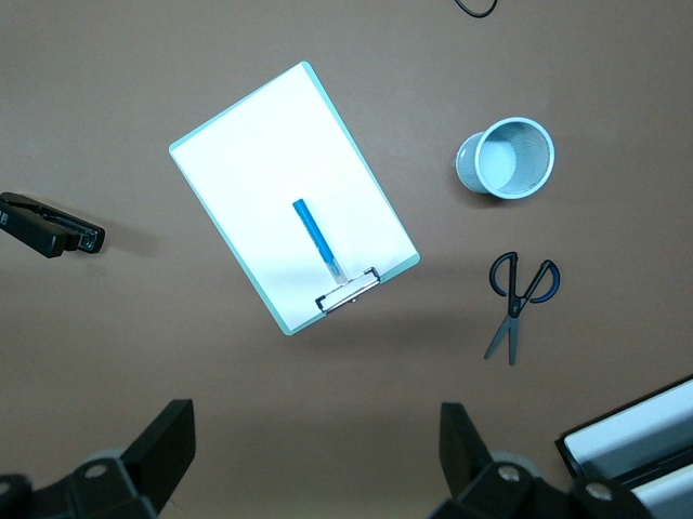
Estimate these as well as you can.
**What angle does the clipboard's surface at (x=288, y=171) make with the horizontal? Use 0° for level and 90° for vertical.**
0 degrees

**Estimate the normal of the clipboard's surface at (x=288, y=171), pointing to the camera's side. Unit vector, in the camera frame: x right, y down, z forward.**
(-0.03, 0.14, -0.99)

